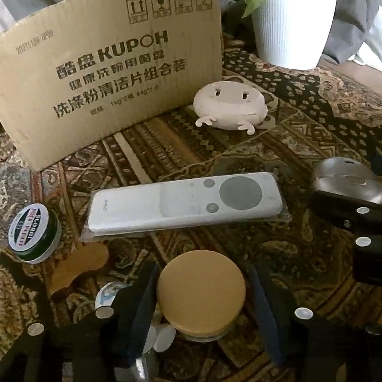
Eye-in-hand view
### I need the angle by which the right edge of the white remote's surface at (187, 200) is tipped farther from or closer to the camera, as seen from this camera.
7° closer to the camera.

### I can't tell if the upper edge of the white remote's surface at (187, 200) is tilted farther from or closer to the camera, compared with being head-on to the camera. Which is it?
Farther from the camera.

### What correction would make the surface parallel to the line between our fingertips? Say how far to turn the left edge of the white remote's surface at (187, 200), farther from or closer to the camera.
Turn it 3° closer to the camera.

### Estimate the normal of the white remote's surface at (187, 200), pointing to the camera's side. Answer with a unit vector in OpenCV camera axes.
(-0.08, -0.59, -0.80)

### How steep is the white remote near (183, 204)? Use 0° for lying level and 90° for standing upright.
0°.

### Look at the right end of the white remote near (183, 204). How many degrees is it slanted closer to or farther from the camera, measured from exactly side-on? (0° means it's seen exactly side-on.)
3° closer to the camera.

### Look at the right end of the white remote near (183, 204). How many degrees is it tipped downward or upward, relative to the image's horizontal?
8° upward.

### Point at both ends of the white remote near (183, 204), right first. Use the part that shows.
(280, 190) and (86, 217)

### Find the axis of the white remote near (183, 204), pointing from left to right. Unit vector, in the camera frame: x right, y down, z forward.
(0.99, -0.14, -0.01)

